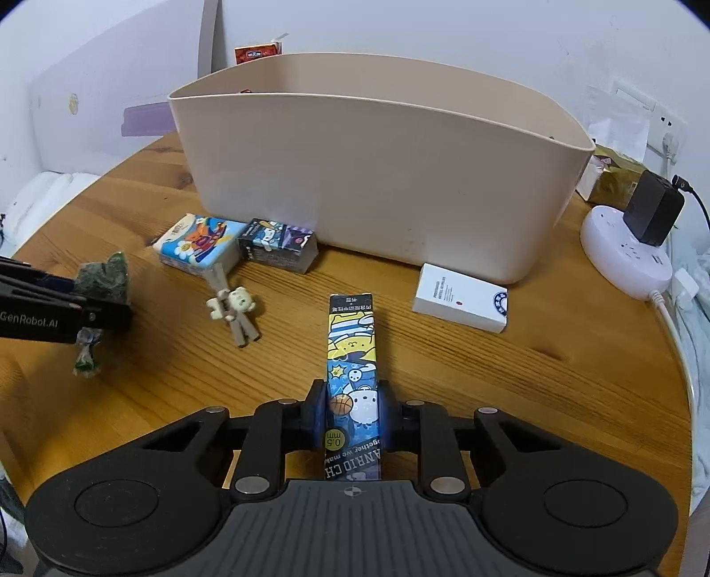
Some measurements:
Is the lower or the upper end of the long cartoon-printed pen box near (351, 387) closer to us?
the lower end
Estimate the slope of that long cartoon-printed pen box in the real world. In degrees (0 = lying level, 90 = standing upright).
2°
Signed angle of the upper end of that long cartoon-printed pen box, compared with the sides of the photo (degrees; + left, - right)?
0
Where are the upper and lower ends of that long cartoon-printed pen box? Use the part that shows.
(351, 293) and (351, 481)
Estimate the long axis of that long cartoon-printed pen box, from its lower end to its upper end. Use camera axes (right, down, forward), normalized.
(-0.01, -0.76, 0.65)
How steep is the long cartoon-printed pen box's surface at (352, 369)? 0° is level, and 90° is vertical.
6°
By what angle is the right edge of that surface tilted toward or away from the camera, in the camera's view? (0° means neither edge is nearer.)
toward the camera by 5°
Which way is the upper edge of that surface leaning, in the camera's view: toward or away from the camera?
away from the camera
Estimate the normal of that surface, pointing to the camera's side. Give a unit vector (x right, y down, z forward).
(-0.07, -0.66, -0.75)
